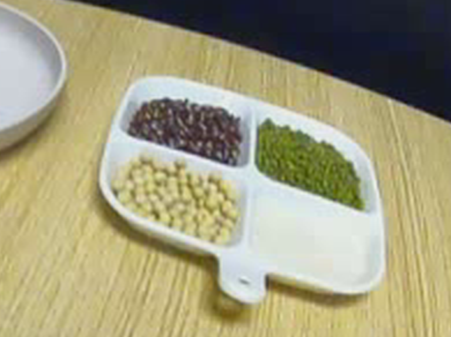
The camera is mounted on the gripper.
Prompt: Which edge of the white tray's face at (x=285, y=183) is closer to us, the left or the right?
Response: The left edge.

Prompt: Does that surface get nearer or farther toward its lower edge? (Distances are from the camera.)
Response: Nearer.

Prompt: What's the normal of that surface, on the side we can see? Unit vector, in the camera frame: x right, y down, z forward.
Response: [0.25, -0.78, -0.58]

